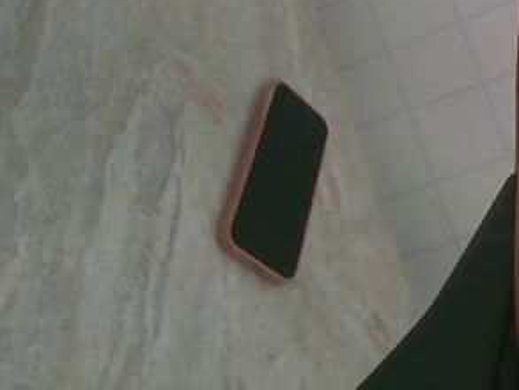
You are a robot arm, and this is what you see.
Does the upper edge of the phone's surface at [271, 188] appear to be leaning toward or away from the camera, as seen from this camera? Away
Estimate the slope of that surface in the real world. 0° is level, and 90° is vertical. 1°
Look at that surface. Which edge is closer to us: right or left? Left
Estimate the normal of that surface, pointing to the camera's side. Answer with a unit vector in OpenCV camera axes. [0.73, -0.25, -0.64]
